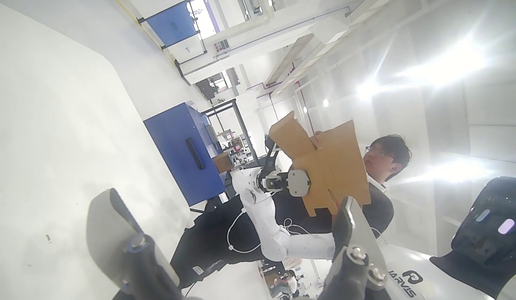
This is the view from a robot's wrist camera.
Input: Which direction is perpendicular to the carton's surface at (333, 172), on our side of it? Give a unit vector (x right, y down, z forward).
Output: [-0.78, 0.13, -0.61]
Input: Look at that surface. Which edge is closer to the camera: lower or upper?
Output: upper
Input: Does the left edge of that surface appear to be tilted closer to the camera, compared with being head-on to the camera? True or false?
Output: false
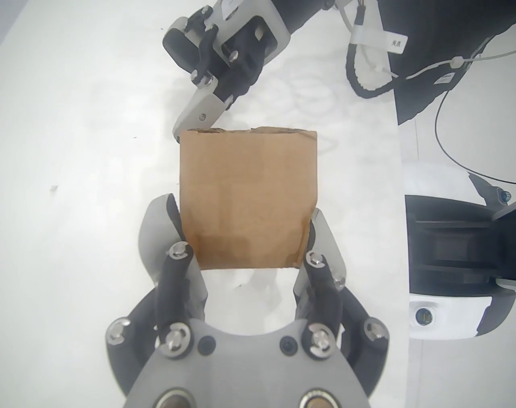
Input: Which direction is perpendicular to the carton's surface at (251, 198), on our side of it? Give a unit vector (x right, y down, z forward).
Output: [0.12, 0.03, -0.99]
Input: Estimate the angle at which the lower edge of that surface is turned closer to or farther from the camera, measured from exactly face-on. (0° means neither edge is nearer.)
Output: 0 deg
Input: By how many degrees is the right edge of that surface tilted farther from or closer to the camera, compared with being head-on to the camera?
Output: 5 deg farther
